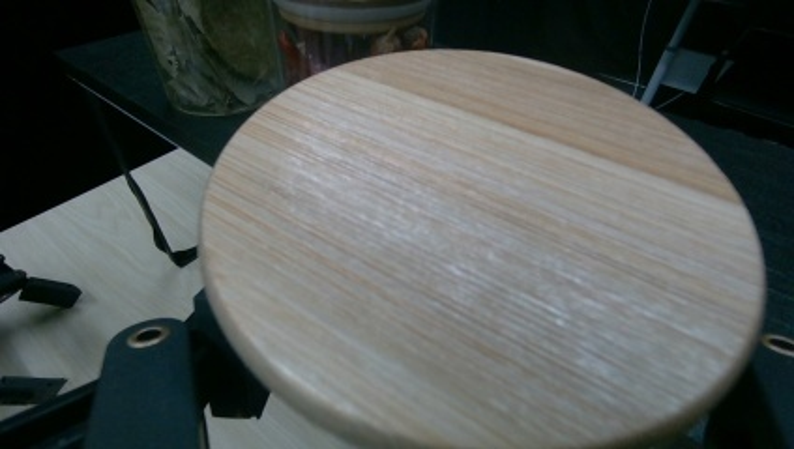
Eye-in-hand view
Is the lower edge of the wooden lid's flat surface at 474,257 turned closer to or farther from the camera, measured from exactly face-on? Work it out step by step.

Normal (right, down, forward): x=0.01, y=-0.63, z=-0.78
Result: Closer

